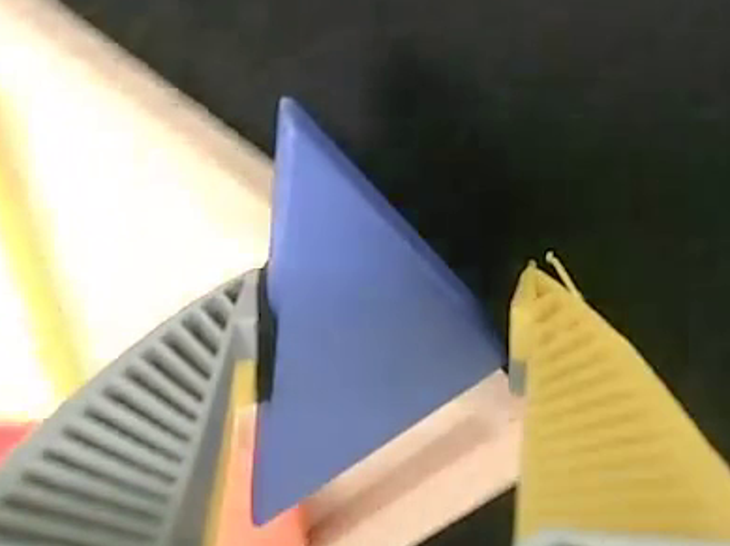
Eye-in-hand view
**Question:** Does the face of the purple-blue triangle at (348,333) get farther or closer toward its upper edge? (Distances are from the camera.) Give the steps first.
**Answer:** Normal (right, down, forward): (0.08, 0.58, -0.81)
Result: closer

